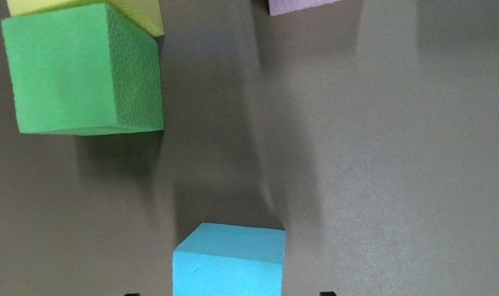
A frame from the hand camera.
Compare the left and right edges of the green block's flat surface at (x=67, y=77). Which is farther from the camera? the left edge
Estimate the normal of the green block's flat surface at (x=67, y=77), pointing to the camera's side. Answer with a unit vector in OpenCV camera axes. x=-0.08, y=-0.01, z=-1.00
